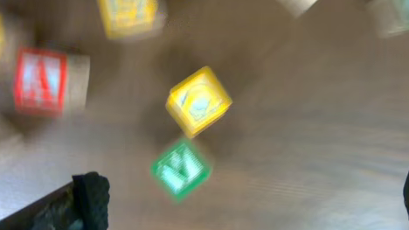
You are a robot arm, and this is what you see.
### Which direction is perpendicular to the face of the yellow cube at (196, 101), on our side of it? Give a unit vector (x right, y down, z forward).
[-0.10, 0.17, -0.98]

